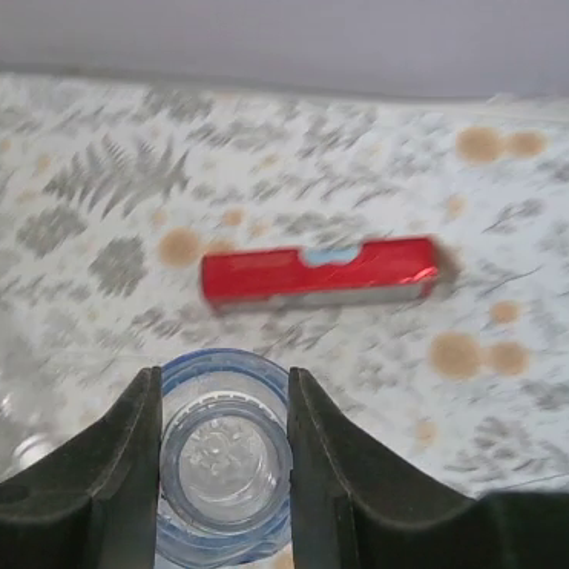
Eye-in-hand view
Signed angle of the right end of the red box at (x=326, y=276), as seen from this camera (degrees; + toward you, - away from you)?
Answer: 2
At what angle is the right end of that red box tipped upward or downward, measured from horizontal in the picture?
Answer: up by 4 deg
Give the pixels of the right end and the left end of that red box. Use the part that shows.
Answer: (x=457, y=267) and (x=201, y=284)
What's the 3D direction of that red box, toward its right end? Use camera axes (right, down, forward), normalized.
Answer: [0.99, -0.06, -0.10]
